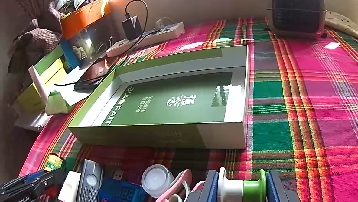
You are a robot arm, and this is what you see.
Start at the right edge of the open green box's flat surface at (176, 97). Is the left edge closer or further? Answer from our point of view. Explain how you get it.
Normal (right, down, forward): (-0.33, -0.75, -0.58)
Result: Further
